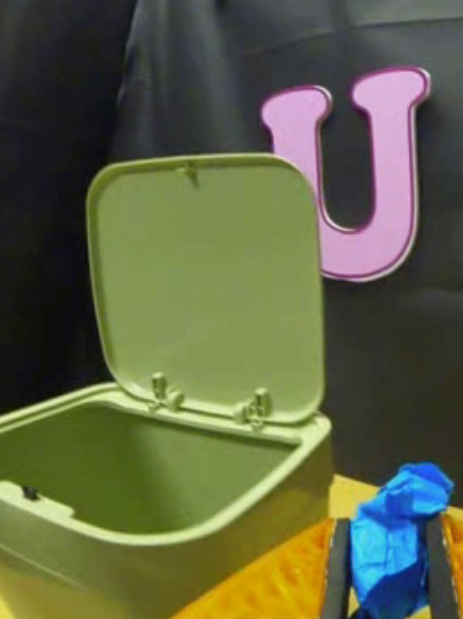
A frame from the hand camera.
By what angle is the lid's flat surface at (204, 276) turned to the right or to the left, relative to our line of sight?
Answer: 32° to the left
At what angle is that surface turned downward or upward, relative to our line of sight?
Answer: 12° downward
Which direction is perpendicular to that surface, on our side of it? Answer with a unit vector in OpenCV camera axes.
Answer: (-0.48, 0.24, -0.85)
